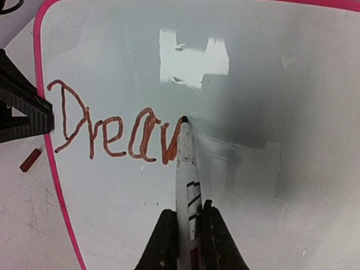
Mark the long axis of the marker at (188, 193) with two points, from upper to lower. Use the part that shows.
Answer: (185, 116) and (190, 269)
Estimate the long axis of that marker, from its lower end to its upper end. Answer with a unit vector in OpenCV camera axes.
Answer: [0.00, -0.60, 0.80]
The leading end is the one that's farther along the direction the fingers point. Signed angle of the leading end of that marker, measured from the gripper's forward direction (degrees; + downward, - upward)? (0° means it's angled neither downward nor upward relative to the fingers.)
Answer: 0
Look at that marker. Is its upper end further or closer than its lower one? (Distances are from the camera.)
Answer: further
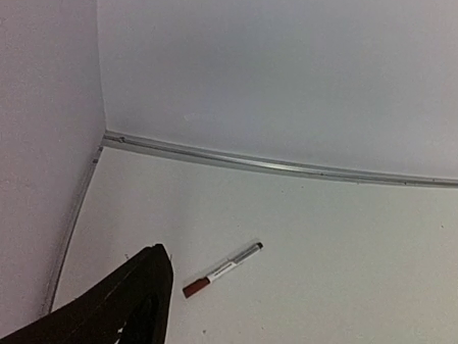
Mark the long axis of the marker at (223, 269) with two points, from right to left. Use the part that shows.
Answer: (261, 243) and (183, 294)
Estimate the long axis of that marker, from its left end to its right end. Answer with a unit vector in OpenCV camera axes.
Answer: [0.78, -0.39, 0.49]
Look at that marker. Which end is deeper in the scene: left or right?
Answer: right
